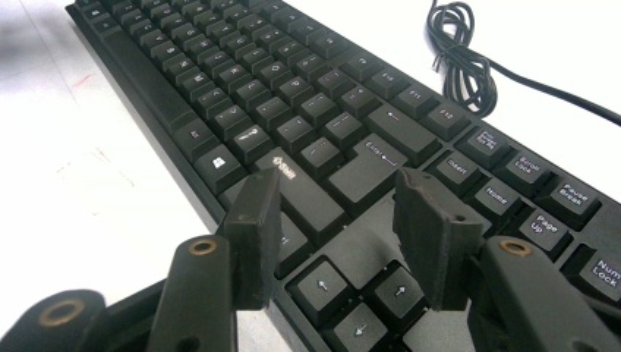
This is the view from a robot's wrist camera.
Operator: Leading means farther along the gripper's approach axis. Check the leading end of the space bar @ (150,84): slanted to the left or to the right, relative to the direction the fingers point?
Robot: to the left
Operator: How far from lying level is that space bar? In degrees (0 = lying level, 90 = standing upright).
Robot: 1 deg
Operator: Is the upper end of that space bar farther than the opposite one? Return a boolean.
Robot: true
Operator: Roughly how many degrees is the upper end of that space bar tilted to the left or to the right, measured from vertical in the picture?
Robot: to the left by 39 deg
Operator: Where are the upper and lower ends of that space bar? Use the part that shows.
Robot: (111,35) and (184,126)
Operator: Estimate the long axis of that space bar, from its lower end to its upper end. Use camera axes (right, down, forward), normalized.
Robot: [-0.63, -0.62, 0.48]
